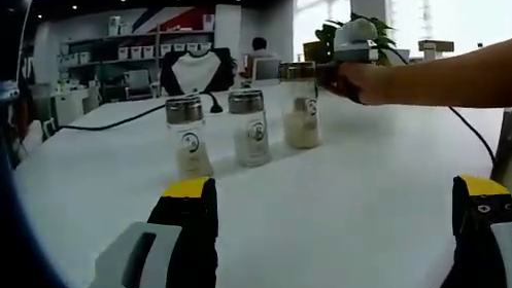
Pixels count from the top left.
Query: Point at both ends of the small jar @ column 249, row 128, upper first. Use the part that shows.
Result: column 244, row 90 and column 256, row 165
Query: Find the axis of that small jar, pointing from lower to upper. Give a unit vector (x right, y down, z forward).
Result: x=-0.15, y=-0.95, z=-0.29
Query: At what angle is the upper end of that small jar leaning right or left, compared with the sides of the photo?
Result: left by 9°
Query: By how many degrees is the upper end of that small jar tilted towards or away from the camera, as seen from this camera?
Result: towards by 13°
